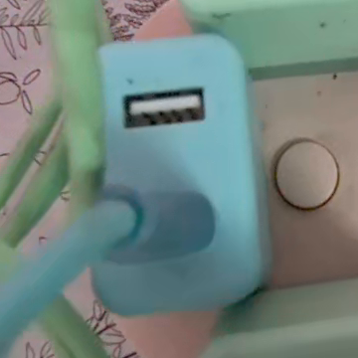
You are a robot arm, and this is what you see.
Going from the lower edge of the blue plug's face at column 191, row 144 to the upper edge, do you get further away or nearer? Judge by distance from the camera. Further away
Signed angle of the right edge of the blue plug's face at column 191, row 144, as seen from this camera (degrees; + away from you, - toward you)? -2
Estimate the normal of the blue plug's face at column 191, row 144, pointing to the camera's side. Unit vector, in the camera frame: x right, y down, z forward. [-0.05, -0.10, -0.99]
